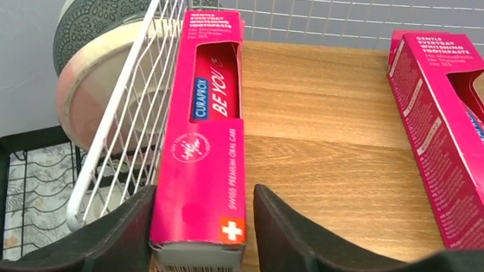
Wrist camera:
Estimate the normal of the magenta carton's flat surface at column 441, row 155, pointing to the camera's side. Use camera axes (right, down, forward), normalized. (-1.00, -0.04, 0.02)
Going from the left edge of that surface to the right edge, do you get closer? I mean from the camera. yep
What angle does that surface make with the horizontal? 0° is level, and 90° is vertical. 87°
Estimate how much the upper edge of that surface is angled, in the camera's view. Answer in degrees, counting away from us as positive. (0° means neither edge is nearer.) 5
